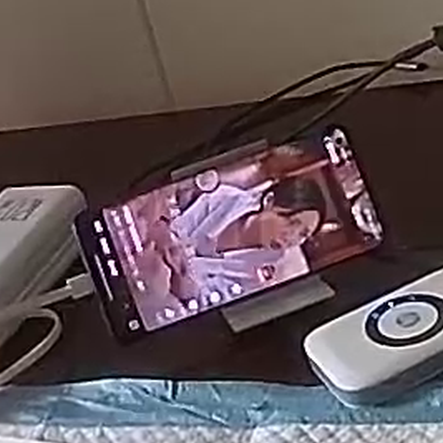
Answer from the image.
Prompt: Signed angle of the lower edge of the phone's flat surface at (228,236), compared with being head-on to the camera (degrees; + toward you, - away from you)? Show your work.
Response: Normal (right, down, forward): x=0.02, y=-0.14, z=-0.99
Result: 7

